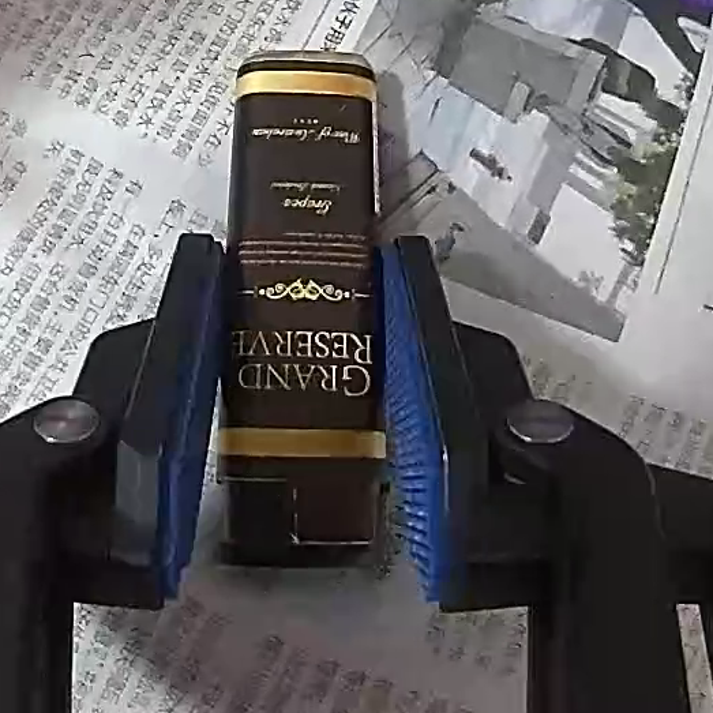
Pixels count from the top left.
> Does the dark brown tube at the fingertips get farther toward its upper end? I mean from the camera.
yep
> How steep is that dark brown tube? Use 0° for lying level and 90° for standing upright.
0°
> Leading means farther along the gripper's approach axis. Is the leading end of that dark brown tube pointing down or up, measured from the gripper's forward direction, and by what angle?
46° up
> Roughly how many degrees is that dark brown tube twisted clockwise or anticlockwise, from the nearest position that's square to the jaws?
0°
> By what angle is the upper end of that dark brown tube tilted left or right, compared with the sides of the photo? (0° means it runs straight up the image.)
0°
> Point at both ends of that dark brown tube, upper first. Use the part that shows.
[300, 52] and [299, 564]
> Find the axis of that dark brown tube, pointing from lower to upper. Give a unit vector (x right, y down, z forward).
(-0.02, -0.99, 0.15)
